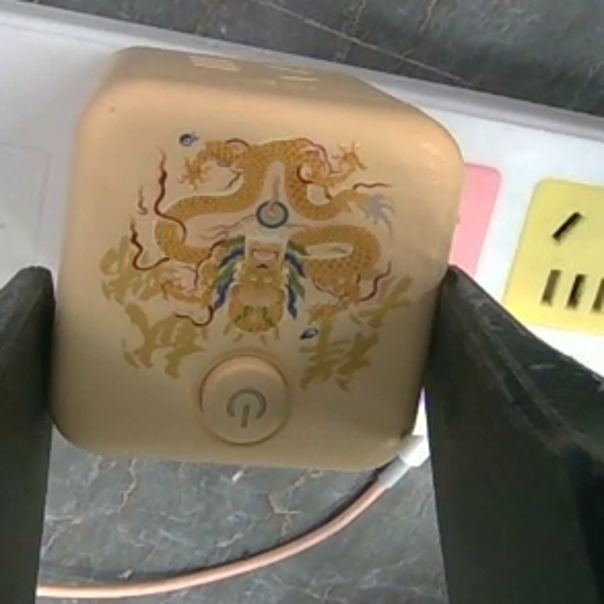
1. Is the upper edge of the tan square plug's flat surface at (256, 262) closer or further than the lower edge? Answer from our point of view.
closer
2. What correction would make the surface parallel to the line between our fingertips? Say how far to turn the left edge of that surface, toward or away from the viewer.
turn it 7 degrees away from the viewer
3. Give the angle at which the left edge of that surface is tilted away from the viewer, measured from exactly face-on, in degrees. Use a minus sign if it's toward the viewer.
-8
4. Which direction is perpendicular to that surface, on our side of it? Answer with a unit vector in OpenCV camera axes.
(0.18, 0.32, -0.93)
